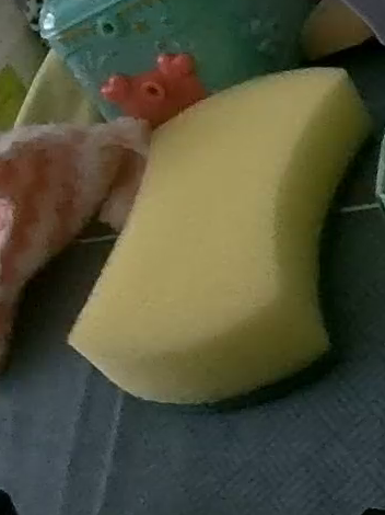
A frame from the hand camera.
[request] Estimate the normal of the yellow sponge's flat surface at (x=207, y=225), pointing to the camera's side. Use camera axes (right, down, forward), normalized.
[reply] [-0.58, -0.56, -0.59]
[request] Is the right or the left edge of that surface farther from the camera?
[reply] left
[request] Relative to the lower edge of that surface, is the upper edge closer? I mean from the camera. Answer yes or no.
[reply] no
